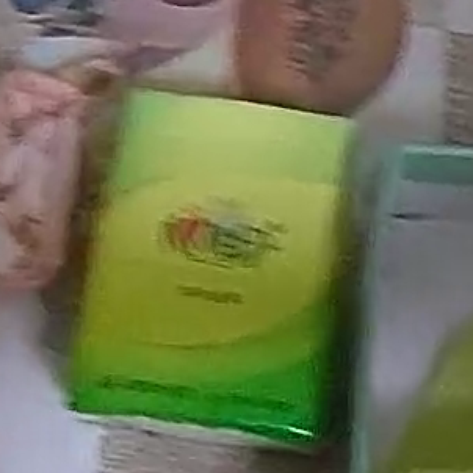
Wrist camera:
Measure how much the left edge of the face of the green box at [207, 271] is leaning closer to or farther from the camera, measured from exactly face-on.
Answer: Farther by 3 deg
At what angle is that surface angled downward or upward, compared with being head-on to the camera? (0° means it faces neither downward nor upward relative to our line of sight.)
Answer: Up by 17 deg
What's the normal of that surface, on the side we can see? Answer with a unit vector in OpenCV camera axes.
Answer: x=-0.02, y=-0.33, z=-0.94
